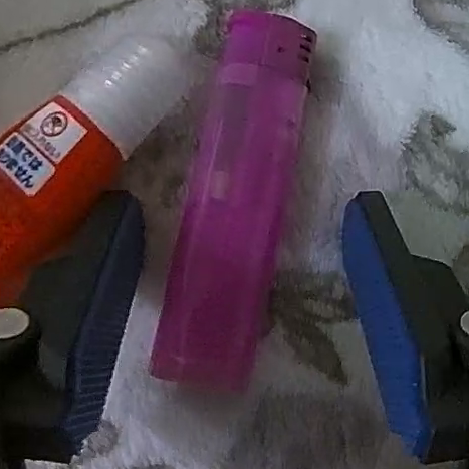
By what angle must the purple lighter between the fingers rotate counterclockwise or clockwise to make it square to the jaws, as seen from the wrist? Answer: Turn it CCW by 15°.
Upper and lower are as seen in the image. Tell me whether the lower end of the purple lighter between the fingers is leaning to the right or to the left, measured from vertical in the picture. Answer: Left.
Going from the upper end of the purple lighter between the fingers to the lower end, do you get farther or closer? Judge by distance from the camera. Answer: Closer.
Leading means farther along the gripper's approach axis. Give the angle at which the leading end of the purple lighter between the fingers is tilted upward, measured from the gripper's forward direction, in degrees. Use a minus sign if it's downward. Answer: 48
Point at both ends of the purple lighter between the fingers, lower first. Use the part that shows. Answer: <197, 386> and <274, 14>
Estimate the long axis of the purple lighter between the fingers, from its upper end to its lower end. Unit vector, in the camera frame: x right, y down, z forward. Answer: x=-0.20, y=0.97, z=-0.16
